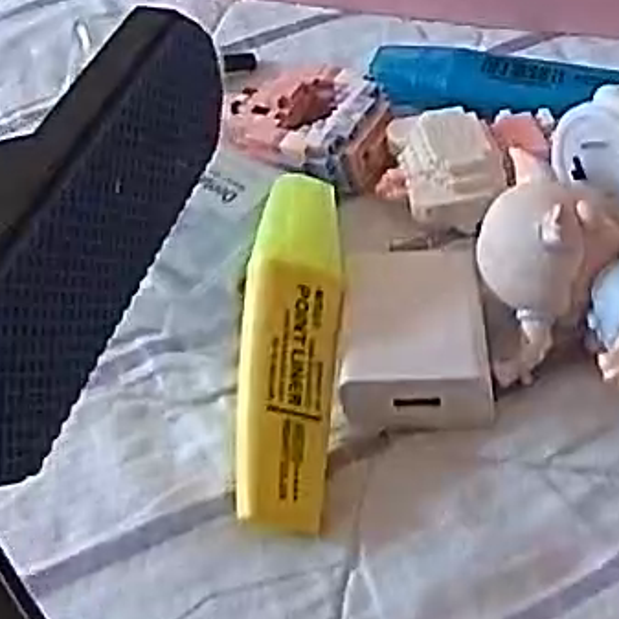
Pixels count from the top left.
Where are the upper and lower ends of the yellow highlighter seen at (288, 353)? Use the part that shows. (305, 176) and (278, 529)
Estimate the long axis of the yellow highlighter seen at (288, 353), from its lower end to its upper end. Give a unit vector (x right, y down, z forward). (0.10, -0.94, 0.33)
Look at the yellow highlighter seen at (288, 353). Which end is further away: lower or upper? Upper.
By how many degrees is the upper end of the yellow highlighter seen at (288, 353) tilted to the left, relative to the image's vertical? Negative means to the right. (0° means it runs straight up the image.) -4
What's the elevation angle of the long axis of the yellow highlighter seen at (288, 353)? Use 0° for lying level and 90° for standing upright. 18°.
